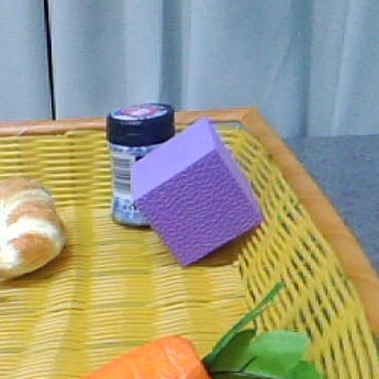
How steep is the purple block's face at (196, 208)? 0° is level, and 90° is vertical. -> 88°
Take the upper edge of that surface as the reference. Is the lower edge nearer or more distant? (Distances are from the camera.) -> more distant
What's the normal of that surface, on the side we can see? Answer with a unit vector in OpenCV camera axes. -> x=0.11, y=0.41, z=-0.91
